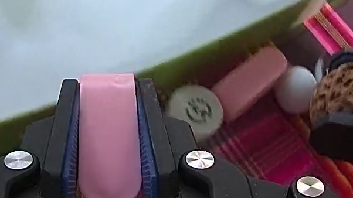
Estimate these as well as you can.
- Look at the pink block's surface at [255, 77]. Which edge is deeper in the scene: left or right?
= right
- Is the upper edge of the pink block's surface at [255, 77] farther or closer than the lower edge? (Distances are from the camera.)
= farther
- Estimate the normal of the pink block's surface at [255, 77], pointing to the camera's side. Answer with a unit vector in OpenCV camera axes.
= (0.27, -0.34, -0.90)
